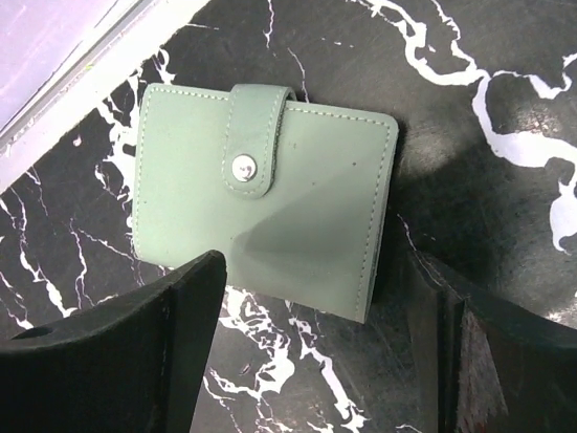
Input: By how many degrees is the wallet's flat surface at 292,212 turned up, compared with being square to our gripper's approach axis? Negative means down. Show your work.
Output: Normal (right, down, forward): (-0.37, 0.17, -0.91)
Fingers: (0.06, -0.78, 0.63)
Result: 40
